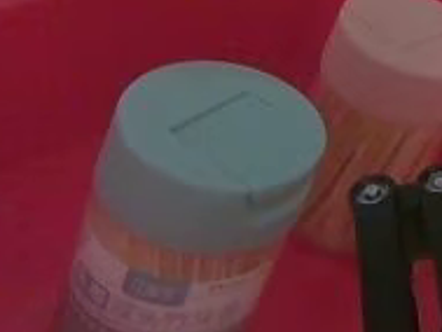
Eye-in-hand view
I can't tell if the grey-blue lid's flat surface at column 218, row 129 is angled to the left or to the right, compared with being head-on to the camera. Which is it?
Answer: to the right
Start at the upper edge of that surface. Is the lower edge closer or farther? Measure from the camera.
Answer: closer
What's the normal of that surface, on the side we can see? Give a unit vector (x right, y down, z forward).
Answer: (0.20, -0.70, -0.69)
